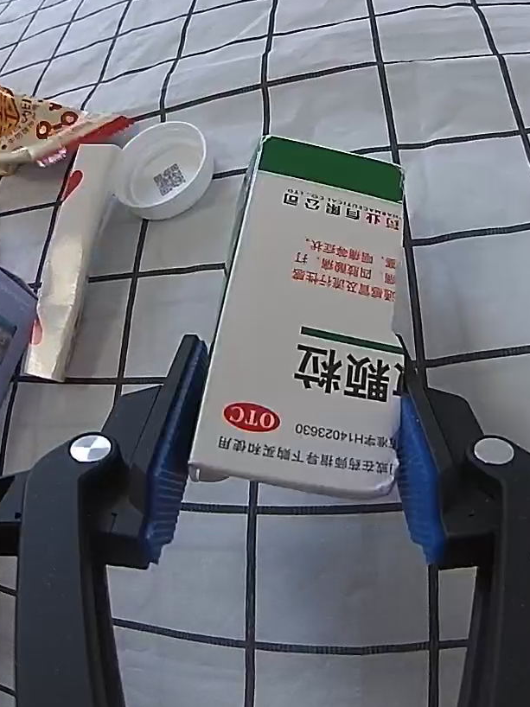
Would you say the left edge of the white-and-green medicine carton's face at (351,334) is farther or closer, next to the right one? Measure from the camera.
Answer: closer
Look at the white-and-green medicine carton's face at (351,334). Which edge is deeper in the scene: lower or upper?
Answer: upper
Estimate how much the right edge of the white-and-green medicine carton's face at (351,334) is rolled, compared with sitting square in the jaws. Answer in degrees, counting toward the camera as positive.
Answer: -12
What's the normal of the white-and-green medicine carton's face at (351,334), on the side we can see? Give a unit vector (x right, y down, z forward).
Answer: [0.16, -0.28, -0.95]
